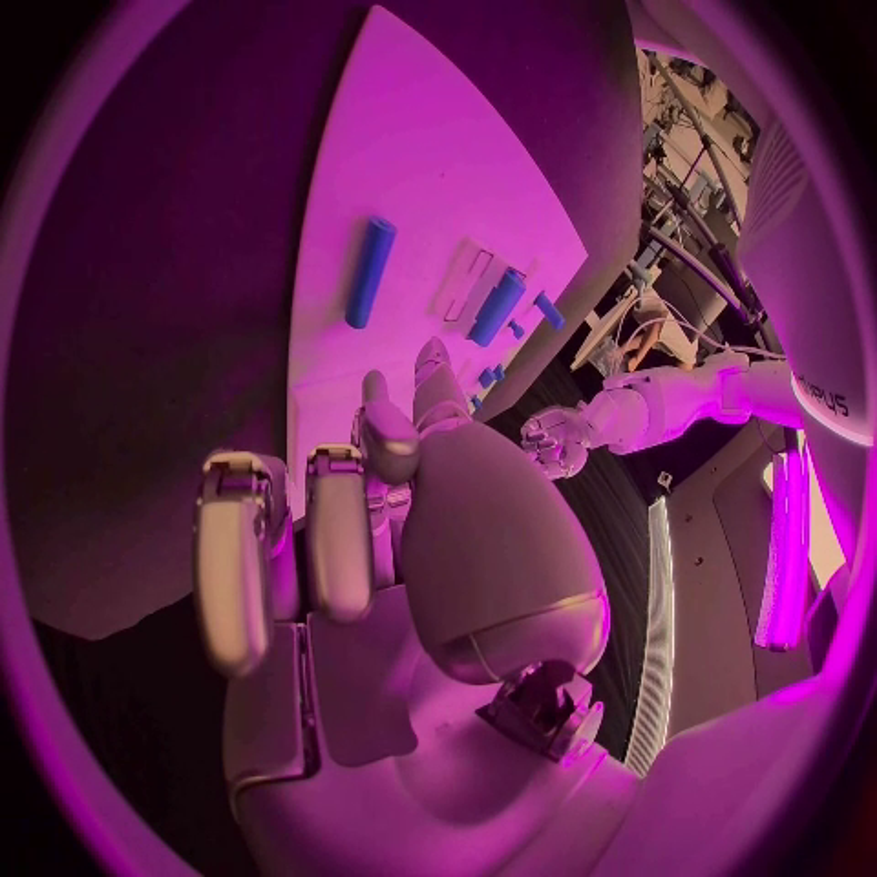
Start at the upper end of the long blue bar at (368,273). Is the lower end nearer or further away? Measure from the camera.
Further away
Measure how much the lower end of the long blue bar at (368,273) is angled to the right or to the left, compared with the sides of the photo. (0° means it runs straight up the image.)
Left by 17°
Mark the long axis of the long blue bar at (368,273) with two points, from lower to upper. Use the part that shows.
(353,327) and (385,219)
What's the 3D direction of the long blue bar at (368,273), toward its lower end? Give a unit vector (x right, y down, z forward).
(-0.47, 0.55, 0.69)
